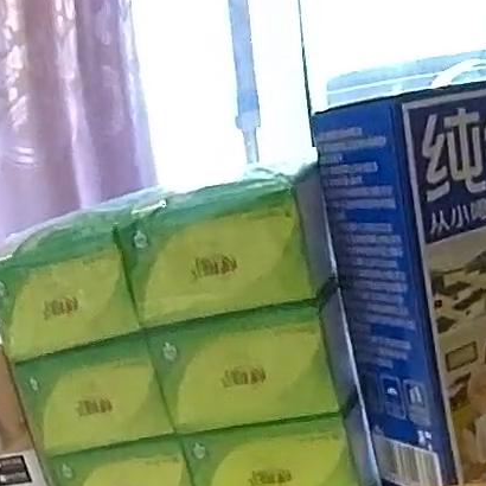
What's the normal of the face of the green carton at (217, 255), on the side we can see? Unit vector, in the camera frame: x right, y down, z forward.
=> x=-0.39, y=0.25, z=-0.89
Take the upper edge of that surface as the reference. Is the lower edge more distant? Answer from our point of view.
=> yep
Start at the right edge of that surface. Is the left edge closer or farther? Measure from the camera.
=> farther
